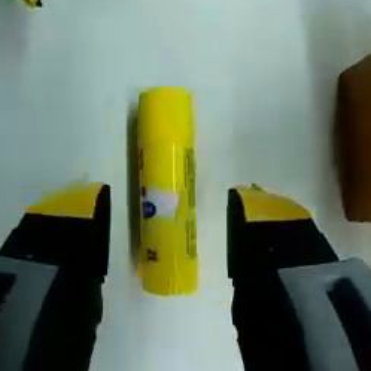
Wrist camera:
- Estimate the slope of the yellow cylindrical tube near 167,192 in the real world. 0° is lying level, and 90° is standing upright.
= 2 deg.
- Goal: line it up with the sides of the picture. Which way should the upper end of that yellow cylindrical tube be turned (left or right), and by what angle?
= Turn it right by 1 deg.
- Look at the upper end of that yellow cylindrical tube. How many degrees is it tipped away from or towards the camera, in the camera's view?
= Towards the camera by 5 deg.
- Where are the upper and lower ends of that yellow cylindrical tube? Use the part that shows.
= 165,88 and 169,294
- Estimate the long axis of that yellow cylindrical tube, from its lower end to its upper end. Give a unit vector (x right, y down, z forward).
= x=-0.03, y=-1.00, z=-0.05
